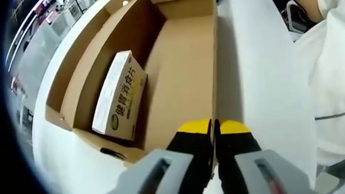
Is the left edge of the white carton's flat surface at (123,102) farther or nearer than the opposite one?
nearer
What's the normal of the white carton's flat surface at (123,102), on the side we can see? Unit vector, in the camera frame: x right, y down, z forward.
x=0.95, y=0.05, z=-0.31
